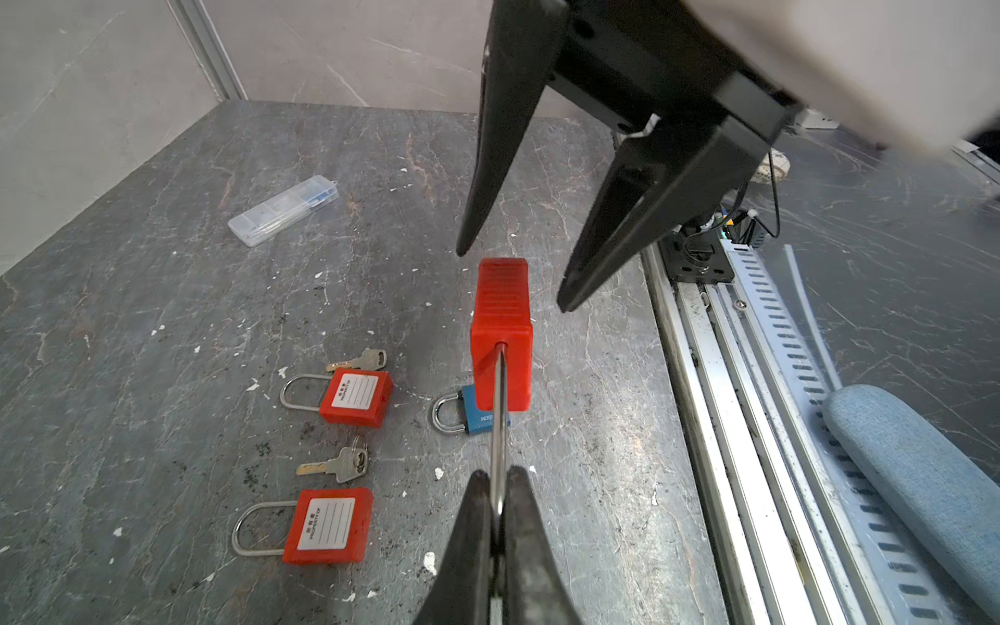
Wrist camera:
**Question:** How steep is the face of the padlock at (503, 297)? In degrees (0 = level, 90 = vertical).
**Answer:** 14 degrees

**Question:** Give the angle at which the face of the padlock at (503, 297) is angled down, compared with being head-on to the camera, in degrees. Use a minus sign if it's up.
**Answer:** -54

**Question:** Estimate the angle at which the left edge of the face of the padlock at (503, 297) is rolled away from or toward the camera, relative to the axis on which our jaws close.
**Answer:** 0 degrees

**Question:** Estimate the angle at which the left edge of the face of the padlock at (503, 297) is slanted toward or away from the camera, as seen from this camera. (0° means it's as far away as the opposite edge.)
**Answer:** toward by 1 degree

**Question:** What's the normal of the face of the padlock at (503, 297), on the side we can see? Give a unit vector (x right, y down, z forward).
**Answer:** x=0.00, y=-0.79, z=-0.62

